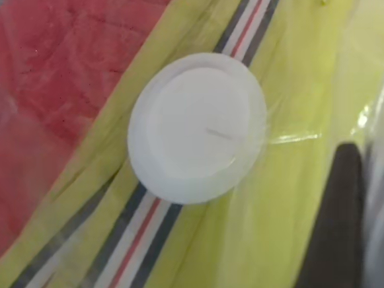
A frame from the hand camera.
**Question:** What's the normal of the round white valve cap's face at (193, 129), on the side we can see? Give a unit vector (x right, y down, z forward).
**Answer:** x=-0.03, y=-0.17, z=-0.98

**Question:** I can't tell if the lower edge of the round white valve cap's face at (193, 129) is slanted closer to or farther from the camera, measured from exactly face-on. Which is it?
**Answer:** Closer

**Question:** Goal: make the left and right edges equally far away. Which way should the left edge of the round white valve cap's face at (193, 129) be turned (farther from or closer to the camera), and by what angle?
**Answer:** Turn it 2° closer to the camera

